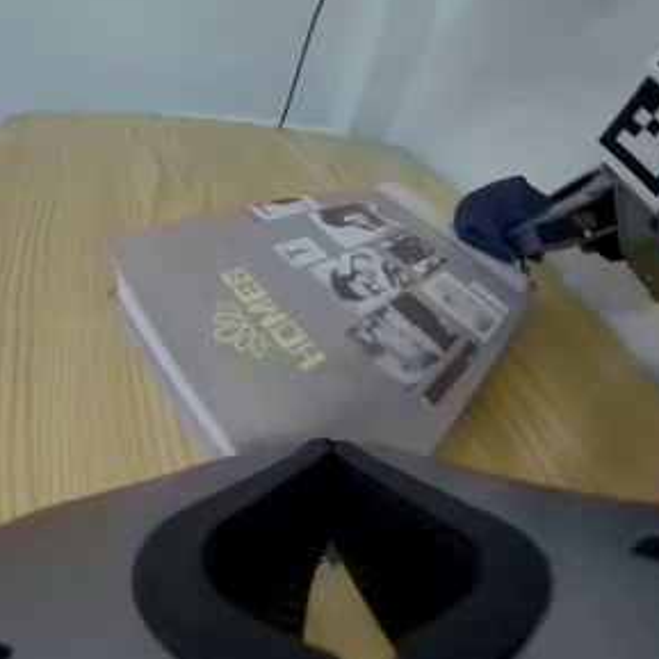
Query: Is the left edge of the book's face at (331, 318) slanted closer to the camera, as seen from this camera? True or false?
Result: True.
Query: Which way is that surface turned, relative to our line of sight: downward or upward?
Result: Up.
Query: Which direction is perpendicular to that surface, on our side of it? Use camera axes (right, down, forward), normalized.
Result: (0.32, -0.62, -0.71)
